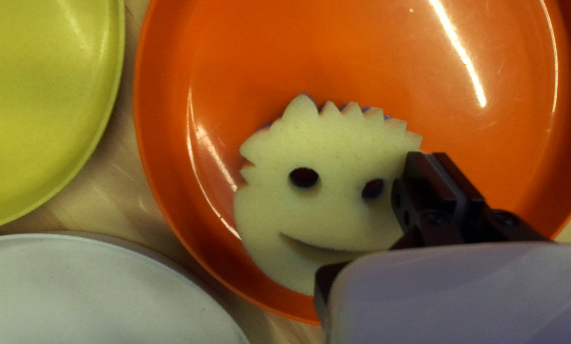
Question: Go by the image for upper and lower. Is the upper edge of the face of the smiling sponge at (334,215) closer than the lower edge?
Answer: Yes

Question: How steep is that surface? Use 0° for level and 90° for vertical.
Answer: 5 degrees

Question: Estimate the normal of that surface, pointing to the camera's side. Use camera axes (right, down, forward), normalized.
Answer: [-0.06, 0.31, -0.95]

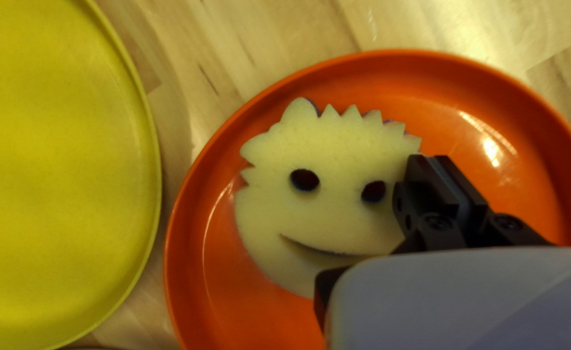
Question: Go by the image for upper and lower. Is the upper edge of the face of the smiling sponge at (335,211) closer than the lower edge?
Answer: Yes

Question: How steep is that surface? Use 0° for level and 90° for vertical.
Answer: 8 degrees

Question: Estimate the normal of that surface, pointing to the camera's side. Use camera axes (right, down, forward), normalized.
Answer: [-0.19, 0.22, -0.96]

